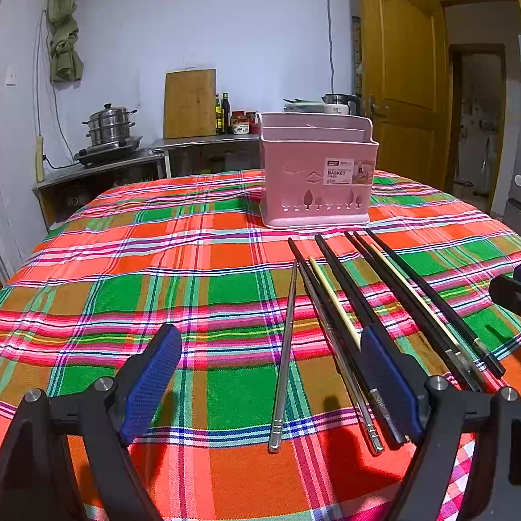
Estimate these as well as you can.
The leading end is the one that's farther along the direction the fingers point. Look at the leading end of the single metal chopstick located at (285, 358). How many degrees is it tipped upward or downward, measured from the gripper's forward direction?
16° up.
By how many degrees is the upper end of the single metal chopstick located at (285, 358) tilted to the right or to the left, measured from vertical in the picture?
7° right.
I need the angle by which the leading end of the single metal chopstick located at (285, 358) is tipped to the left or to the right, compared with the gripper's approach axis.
8° right.
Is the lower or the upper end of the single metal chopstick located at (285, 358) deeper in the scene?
Upper.
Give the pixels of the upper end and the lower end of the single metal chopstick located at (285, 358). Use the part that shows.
(295, 260) and (273, 453)
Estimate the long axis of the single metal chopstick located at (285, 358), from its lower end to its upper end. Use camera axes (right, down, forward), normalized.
(0.16, -0.53, 0.83)
